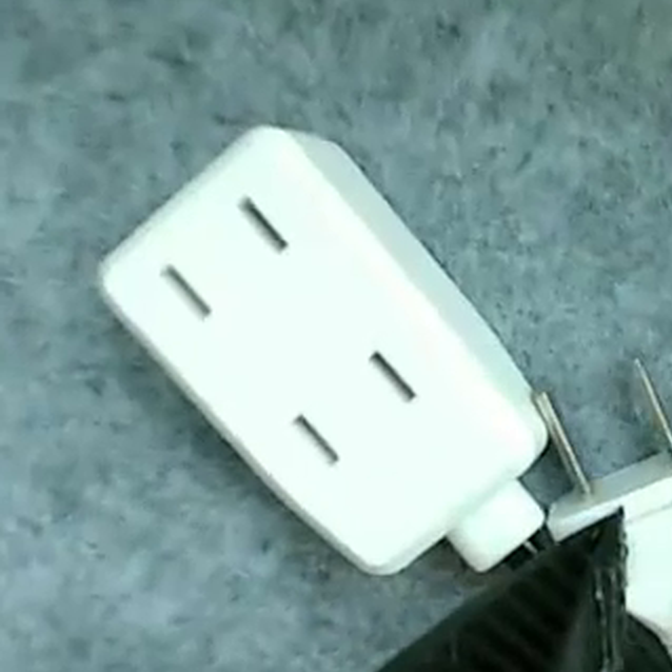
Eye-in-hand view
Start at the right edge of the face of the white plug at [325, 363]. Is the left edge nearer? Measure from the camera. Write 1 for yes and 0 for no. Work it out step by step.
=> Normal (right, down, forward): (-0.35, 0.13, -0.93)
Result: 0
